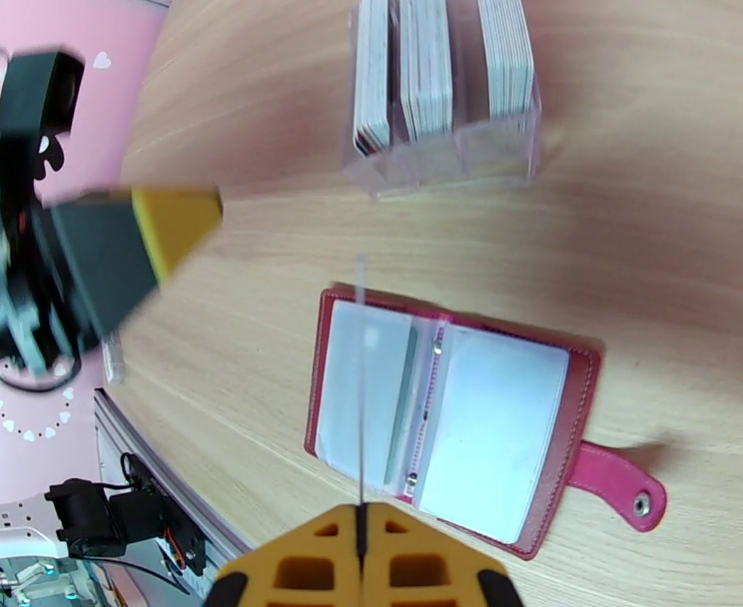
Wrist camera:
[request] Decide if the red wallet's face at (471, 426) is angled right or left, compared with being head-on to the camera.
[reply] Left.
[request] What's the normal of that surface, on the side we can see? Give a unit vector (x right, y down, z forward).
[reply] [-0.57, -0.05, -0.82]
